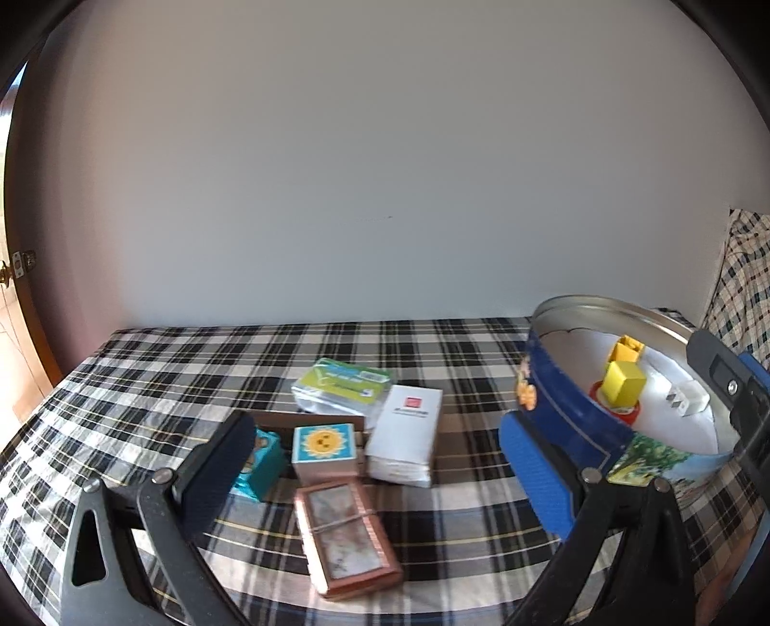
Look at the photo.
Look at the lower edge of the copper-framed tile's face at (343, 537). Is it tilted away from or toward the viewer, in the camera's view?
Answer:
Toward.
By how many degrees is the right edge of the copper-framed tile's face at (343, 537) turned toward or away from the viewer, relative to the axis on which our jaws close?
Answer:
1 deg toward.
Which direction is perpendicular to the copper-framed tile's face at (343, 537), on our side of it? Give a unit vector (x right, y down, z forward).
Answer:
(0.00, -0.92, -0.39)
